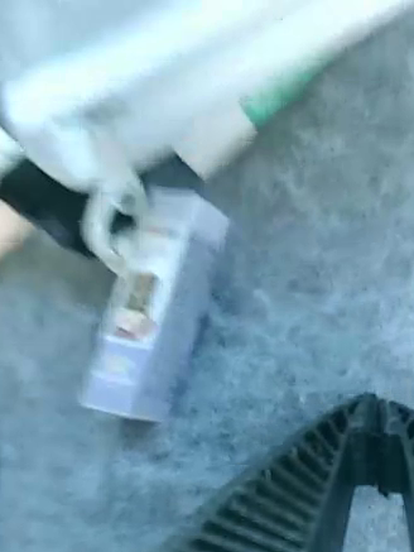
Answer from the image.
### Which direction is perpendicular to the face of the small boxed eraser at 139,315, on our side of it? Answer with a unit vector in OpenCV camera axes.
x=-0.53, y=-0.30, z=-0.79

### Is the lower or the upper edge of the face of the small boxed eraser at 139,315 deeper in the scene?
Upper

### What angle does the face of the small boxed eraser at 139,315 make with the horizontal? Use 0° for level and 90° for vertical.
10°

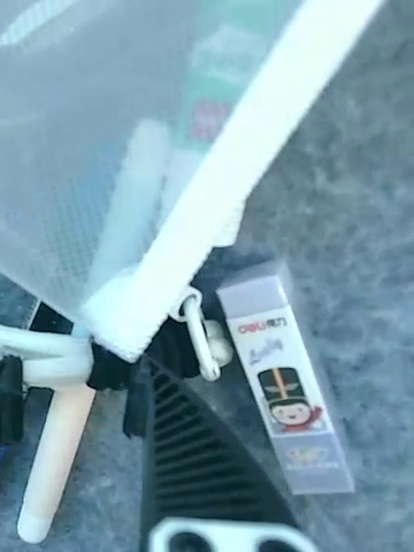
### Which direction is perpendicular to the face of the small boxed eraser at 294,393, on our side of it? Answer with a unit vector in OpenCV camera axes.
x=-0.22, y=0.31, z=-0.92

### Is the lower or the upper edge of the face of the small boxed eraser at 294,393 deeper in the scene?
Lower

